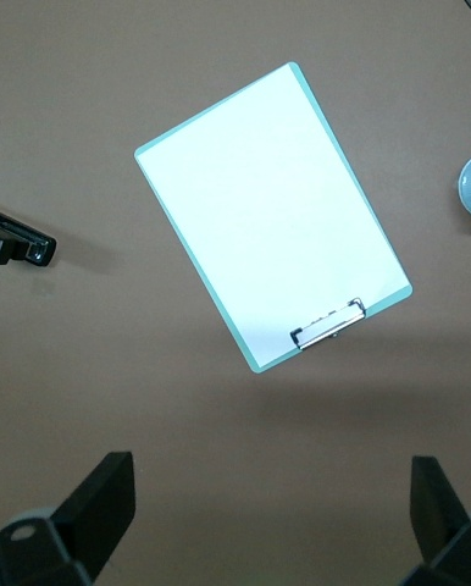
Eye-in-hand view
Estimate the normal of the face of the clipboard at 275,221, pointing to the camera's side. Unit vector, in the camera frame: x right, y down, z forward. (-0.19, 0.10, -0.98)
